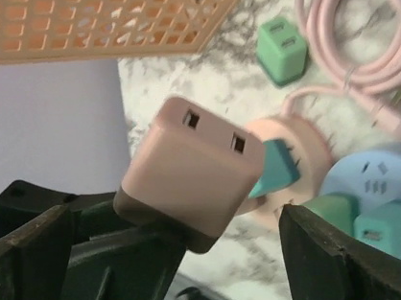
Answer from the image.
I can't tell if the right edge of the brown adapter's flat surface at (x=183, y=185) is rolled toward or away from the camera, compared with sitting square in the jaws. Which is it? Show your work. Normal (right, down, forward): (-0.14, 0.44, -0.89)
Line between the fingertips: (1.00, -0.01, 0.02)
Result: toward
